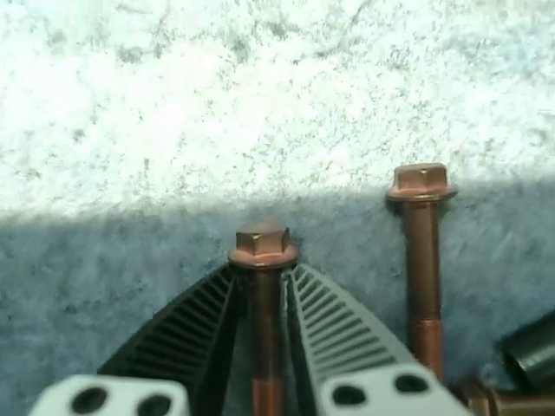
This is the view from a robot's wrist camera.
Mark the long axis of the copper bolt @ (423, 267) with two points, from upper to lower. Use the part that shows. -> (421, 164) and (425, 378)
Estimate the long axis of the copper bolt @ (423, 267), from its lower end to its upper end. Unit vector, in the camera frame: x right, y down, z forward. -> (-0.09, -0.97, -0.20)
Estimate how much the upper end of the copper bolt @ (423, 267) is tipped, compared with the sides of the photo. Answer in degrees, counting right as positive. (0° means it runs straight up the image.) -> -1
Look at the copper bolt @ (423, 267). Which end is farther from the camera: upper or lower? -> lower
